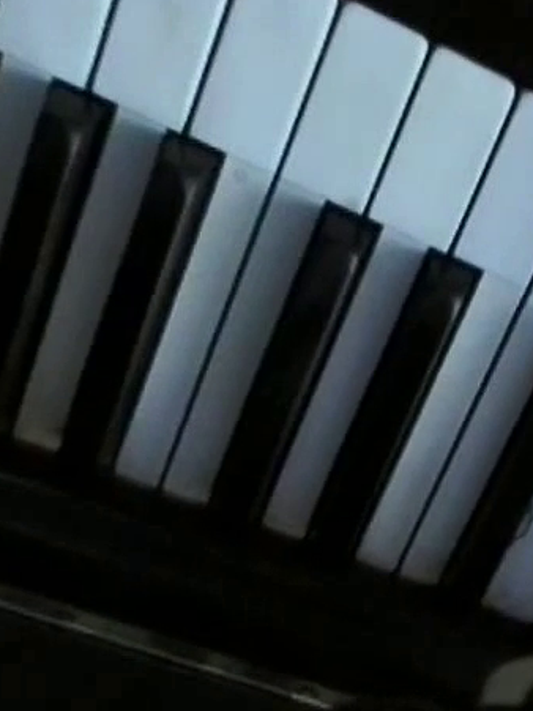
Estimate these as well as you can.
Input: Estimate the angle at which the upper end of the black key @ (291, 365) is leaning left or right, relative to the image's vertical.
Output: 22° right
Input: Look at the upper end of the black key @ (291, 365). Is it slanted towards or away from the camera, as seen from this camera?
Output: towards
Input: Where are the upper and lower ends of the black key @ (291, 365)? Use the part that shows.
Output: (354, 212) and (228, 519)
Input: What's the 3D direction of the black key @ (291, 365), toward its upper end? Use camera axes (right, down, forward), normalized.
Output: x=0.34, y=-0.85, z=-0.40
